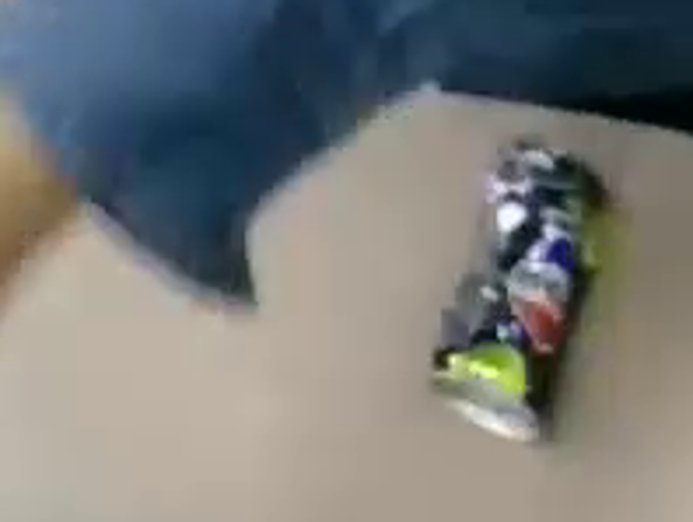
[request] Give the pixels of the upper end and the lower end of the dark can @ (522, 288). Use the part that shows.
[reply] (558, 149) and (479, 425)
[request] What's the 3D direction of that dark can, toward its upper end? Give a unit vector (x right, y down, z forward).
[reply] x=0.34, y=-0.88, z=0.33
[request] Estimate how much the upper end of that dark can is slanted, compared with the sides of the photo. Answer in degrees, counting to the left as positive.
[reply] -16
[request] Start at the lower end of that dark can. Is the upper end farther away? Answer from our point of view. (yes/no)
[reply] yes
